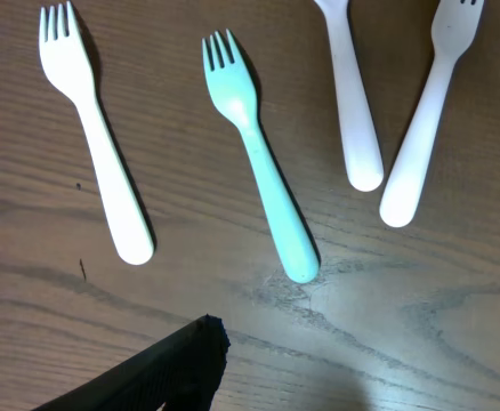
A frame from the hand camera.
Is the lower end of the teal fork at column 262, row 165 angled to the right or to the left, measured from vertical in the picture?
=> To the right
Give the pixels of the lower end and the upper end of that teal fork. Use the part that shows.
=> column 308, row 281 and column 210, row 34
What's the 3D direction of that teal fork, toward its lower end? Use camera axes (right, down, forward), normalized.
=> x=0.37, y=0.93, z=0.06
